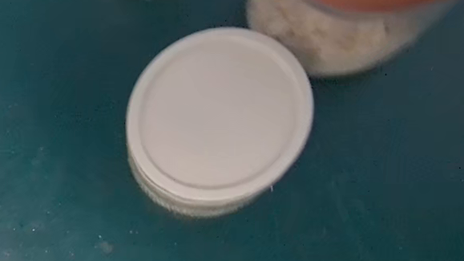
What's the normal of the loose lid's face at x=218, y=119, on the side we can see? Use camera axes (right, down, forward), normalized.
x=0.08, y=-0.17, z=-0.98
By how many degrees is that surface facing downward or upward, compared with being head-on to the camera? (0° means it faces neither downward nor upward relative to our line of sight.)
upward by 11°
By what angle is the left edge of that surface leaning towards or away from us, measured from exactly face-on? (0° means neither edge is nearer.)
towards us by 4°
